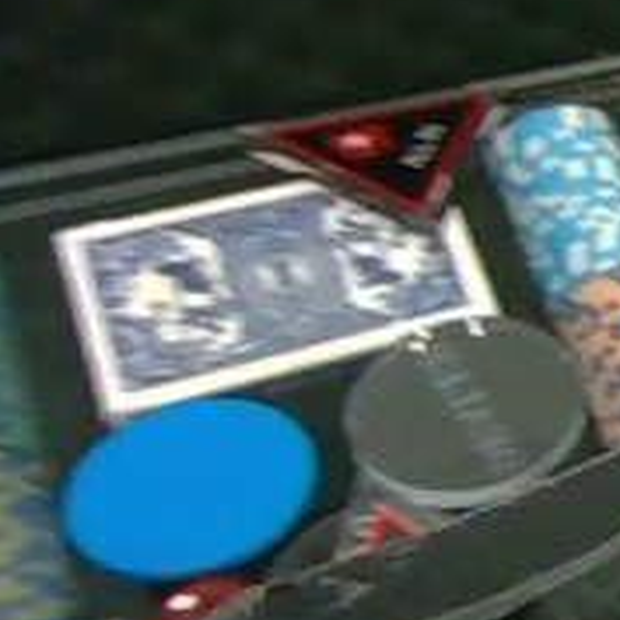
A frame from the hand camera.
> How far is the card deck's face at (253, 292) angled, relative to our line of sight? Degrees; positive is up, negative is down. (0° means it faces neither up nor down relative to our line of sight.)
33
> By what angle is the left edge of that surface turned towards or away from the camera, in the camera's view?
Away by 10°
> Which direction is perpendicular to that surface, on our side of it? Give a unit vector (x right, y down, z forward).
[-0.14, -0.53, -0.84]
